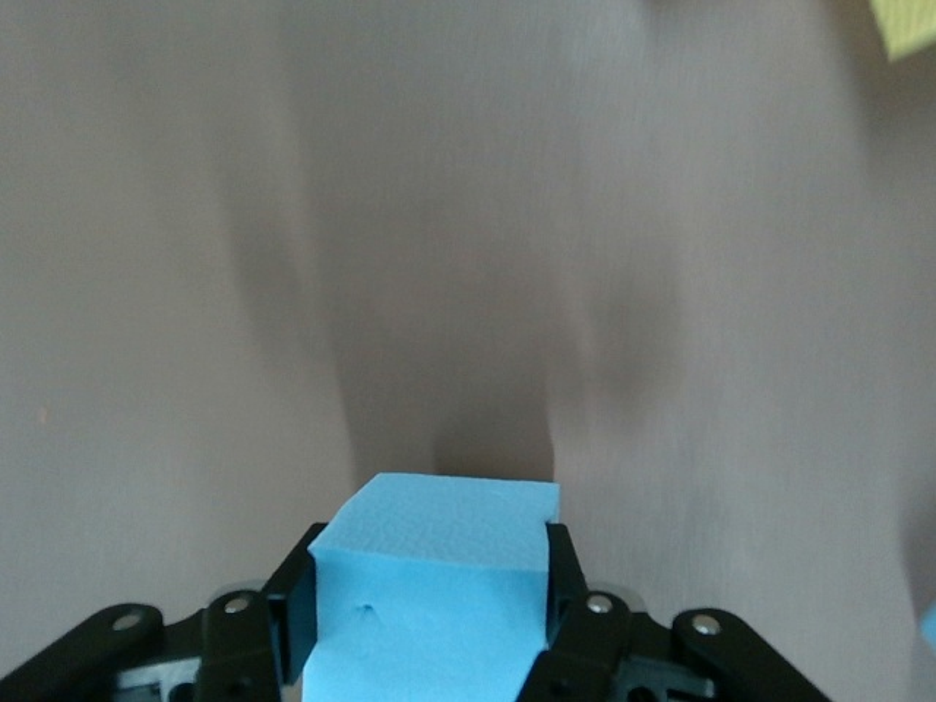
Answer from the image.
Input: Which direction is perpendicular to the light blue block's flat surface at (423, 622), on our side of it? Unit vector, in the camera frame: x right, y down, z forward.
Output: (-0.19, 0.10, -0.98)
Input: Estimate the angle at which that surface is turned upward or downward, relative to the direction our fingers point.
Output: Down by 1°.
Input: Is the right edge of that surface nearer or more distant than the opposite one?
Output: Nearer.
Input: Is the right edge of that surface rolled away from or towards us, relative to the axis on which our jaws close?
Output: Towards.
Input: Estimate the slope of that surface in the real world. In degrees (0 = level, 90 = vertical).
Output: 5°.
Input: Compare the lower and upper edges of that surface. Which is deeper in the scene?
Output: Lower.
